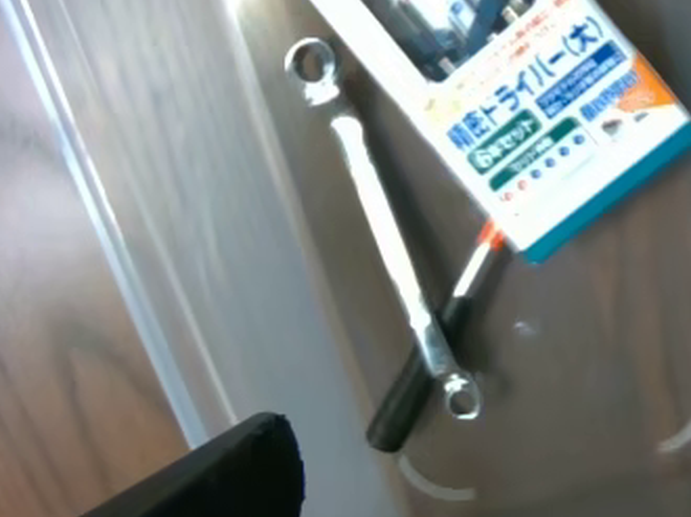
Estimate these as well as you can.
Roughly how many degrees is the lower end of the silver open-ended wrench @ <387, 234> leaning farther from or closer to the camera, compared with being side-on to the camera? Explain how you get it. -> Ends: lower <462, 423>; upper <309, 37>
Axis, upper to lower (right, down, forward): (0.37, 0.92, 0.12)
Result: Farther from the camera by 7 deg.
